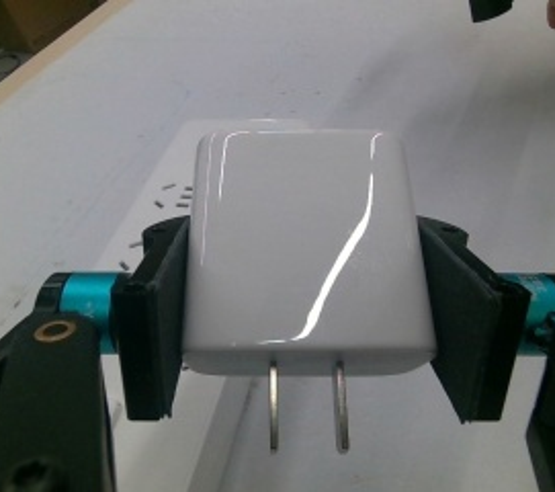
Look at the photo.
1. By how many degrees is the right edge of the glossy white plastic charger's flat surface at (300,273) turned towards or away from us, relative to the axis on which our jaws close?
3° towards
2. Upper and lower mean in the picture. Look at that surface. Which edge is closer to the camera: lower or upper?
lower
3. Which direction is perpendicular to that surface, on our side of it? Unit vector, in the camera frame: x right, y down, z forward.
x=-0.02, y=-0.40, z=-0.92
